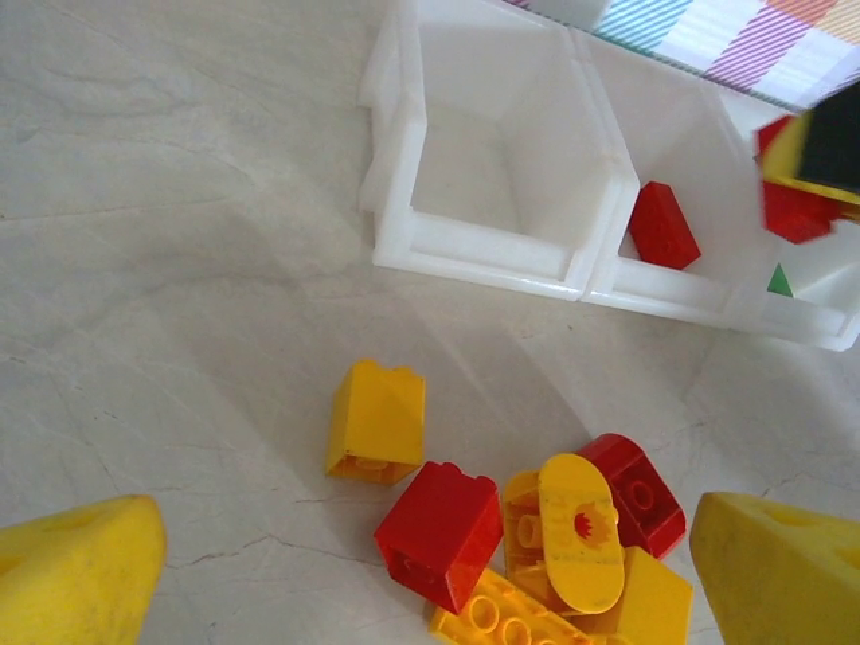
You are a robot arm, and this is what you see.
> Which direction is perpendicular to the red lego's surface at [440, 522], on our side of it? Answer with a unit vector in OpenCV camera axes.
x=-0.09, y=-0.77, z=-0.63
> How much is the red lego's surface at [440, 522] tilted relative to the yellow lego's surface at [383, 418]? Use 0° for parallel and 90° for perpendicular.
33 deg
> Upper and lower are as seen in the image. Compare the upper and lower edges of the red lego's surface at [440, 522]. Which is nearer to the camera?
the lower edge
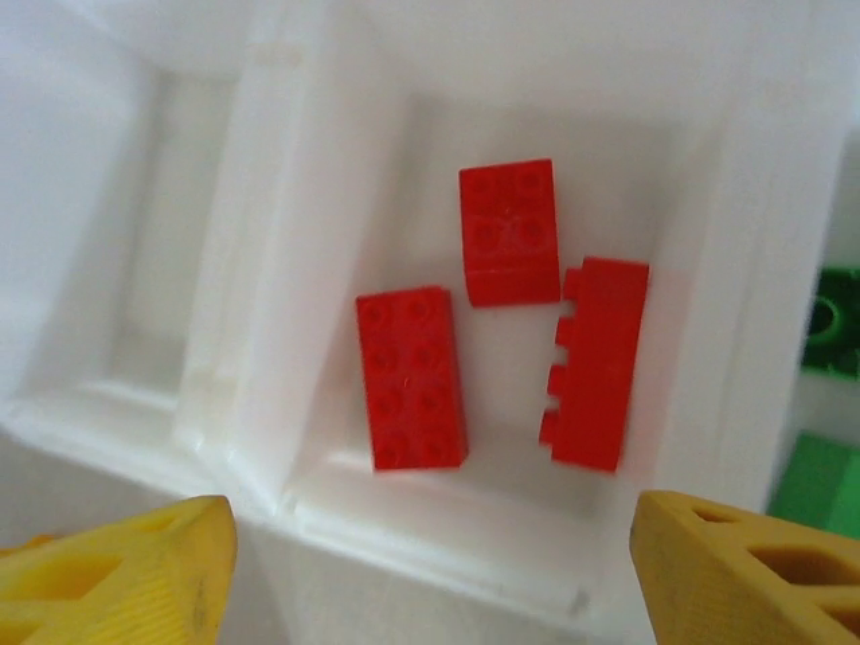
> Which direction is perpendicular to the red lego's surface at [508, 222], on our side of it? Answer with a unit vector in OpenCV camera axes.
x=-0.20, y=0.04, z=-0.98
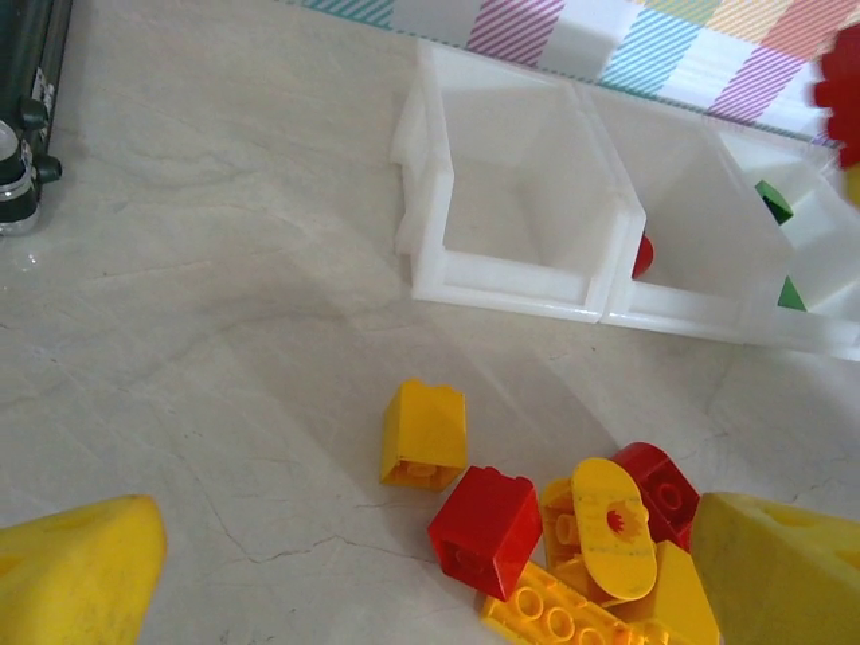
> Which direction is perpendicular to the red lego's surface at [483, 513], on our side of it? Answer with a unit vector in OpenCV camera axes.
x=-0.15, y=-0.82, z=-0.55
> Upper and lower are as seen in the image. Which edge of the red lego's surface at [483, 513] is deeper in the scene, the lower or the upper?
the upper edge
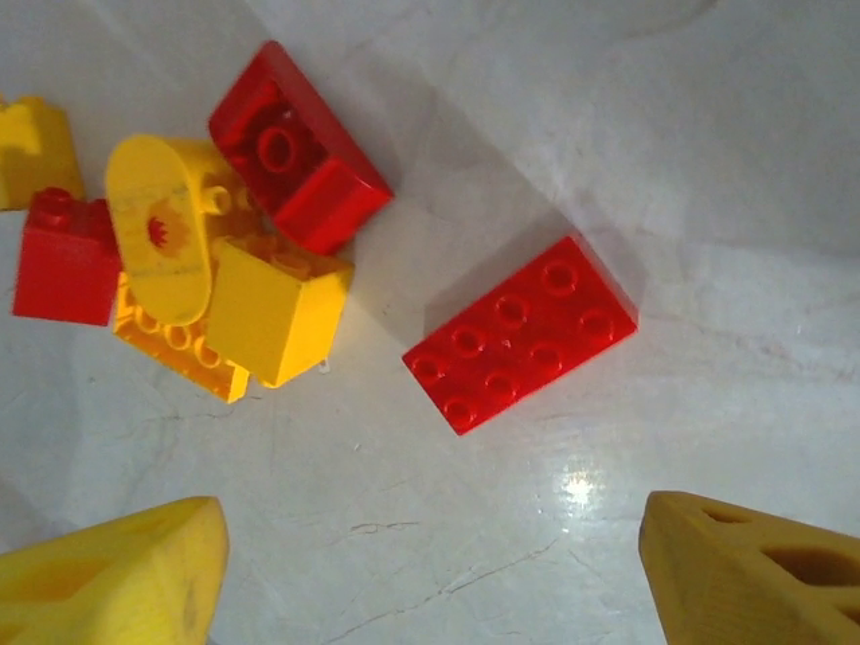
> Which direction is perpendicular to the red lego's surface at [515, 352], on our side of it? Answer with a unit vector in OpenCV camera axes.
x=-0.36, y=0.23, z=-0.90
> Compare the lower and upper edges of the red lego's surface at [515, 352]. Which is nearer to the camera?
the upper edge
